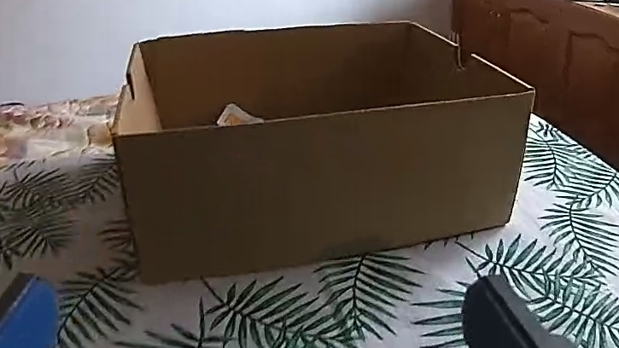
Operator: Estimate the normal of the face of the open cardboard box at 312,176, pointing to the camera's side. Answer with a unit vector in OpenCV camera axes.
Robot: [0.25, 0.51, -0.82]
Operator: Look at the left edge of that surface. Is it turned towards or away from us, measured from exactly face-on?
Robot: Towards.
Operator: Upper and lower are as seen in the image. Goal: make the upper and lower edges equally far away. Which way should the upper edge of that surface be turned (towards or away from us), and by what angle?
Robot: Turn it 32 deg away from us.
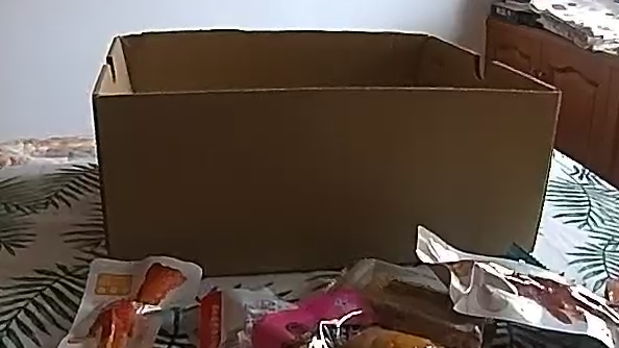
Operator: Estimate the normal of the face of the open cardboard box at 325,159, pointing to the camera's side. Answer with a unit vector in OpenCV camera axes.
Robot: [0.23, 0.40, -0.89]
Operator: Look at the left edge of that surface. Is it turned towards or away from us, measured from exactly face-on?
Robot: Towards.
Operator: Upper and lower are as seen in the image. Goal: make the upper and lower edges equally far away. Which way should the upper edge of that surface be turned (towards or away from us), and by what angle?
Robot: Turn it 23 deg away from us.
